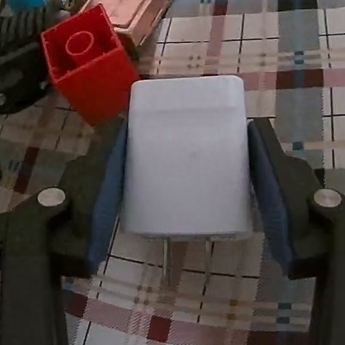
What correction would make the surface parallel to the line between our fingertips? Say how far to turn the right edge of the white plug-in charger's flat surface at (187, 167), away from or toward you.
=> Turn it 8 deg away from me
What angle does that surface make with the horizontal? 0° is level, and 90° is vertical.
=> 11 deg
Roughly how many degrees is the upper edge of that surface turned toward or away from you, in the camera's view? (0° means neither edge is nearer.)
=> 14 deg away
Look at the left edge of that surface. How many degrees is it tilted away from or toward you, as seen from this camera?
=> 7 deg away
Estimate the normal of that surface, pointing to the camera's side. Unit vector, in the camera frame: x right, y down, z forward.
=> x=-0.16, y=-0.23, z=-0.96
